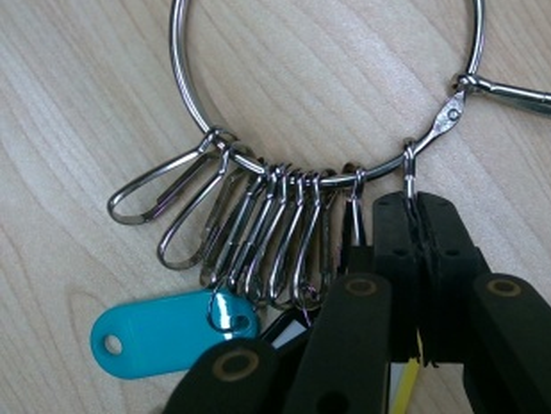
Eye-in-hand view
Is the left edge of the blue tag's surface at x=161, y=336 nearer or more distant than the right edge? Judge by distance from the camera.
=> more distant
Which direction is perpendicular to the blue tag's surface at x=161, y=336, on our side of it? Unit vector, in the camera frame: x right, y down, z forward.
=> [-0.23, 0.06, -0.97]
